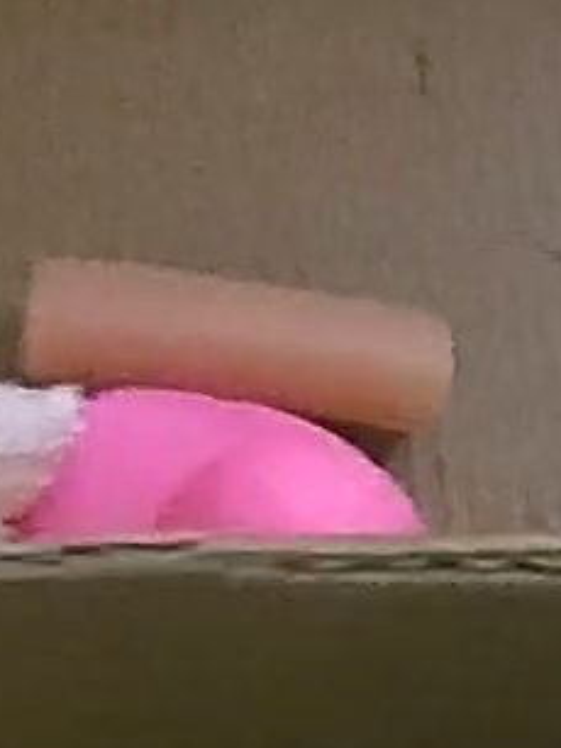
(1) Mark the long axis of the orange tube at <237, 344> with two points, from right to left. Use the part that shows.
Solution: <449, 387> and <24, 308>
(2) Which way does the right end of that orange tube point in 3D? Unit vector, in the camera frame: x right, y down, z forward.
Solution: x=0.98, y=0.19, z=0.11
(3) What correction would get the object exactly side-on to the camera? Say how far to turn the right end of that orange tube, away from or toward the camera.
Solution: Turn it 5° toward the camera
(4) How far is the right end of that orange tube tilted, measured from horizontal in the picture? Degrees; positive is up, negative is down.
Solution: -11
